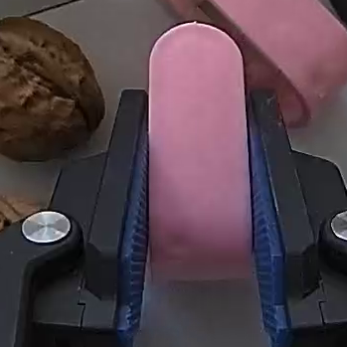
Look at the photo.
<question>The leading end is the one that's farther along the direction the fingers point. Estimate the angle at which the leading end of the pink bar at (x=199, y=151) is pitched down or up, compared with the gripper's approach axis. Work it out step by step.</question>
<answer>Ends: upper (x=191, y=22); lower (x=207, y=280)
Axis, lower to upper (right, down, forward): (-0.05, -0.99, 0.13)
Fingers: (0.02, -0.59, 0.81)
Result: Up by 47°</answer>
